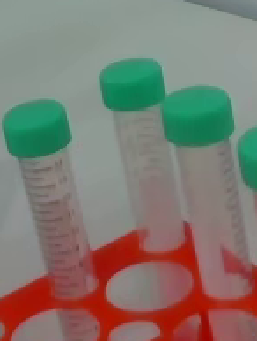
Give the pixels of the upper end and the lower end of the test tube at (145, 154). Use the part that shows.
(127, 59) and (164, 252)
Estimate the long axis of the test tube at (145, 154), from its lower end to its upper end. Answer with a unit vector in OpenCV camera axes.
x=-0.17, y=-0.88, z=-0.45
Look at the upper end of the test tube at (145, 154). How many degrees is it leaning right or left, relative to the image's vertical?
left by 11°
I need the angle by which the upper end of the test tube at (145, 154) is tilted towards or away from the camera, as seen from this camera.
towards by 26°
